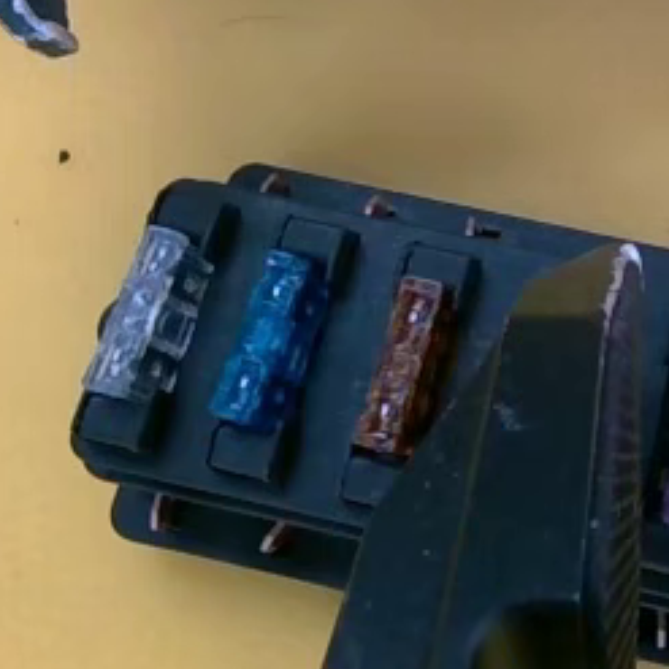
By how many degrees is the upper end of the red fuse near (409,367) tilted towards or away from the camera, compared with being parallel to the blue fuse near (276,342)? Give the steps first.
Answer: Ends: upper (431,280); lower (386,456)
Axis, lower to upper (right, down, forward): (0.24, -0.96, 0.17)
Other ends: upper (306,258); lower (245,429)
Other axis, lower to upper: (0.29, -0.94, 0.17)
Result: 0 degrees.
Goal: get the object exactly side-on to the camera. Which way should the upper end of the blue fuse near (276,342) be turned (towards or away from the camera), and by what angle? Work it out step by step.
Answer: Ends: upper (306,258); lower (245,429)
Axis, lower to upper (right, down, forward): (0.29, -0.94, 0.17)
Result: Turn it 9 degrees towards the camera.
